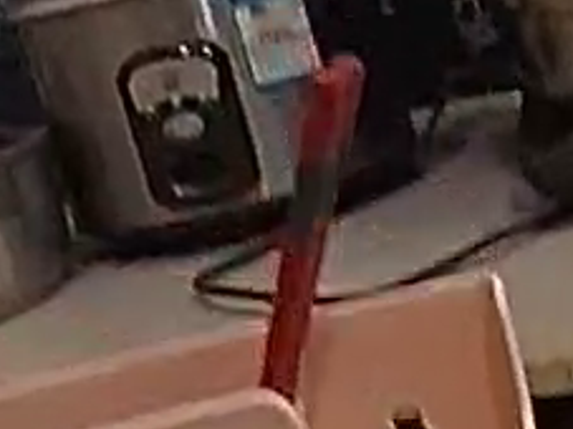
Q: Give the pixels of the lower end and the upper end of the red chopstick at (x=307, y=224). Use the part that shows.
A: (x=274, y=396) and (x=341, y=54)
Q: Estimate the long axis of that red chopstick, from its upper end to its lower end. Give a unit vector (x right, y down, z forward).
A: (-0.17, 0.94, 0.30)
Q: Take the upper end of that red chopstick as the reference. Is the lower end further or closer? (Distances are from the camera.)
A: Further
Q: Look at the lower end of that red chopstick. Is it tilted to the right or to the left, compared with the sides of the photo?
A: To the left
